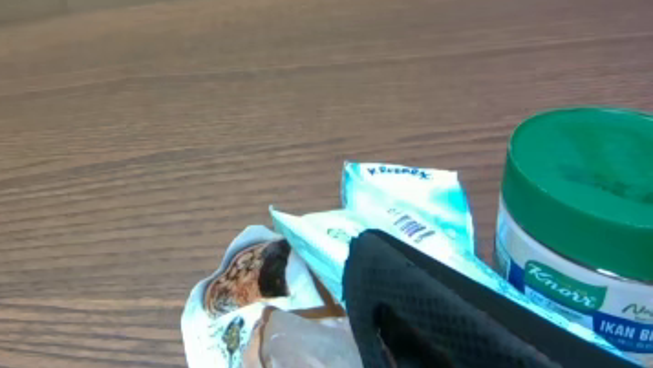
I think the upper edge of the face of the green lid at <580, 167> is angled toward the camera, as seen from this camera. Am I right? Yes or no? No
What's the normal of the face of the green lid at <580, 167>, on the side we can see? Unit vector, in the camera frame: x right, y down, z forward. [-0.03, -0.74, -0.67]
